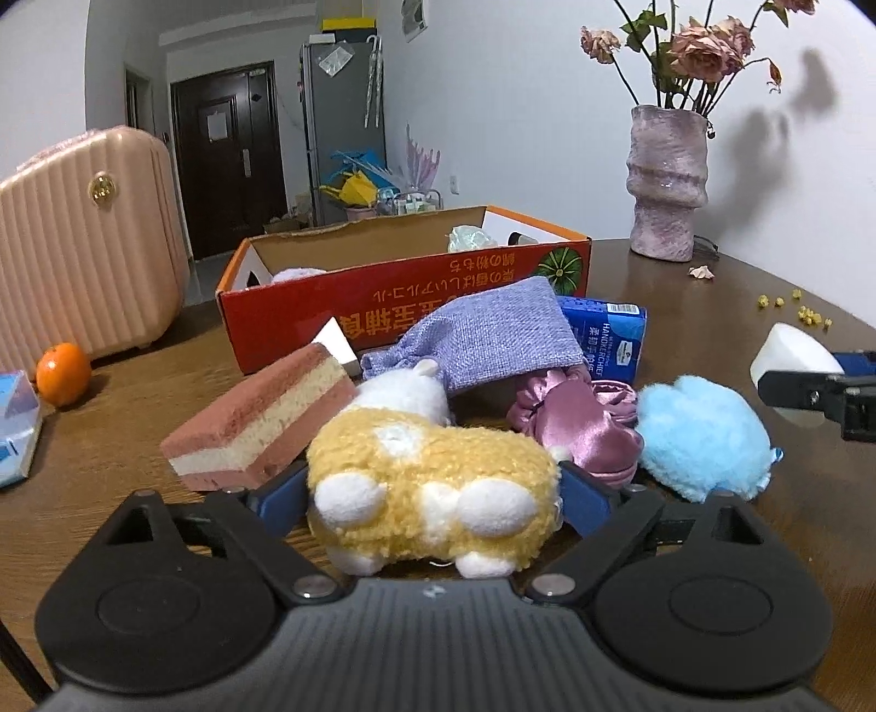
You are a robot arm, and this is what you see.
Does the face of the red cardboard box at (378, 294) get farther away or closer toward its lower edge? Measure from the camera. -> Farther away
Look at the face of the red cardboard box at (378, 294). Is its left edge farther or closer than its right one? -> Closer
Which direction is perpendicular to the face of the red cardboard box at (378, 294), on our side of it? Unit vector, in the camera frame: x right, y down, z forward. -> (0.34, 0.47, -0.82)
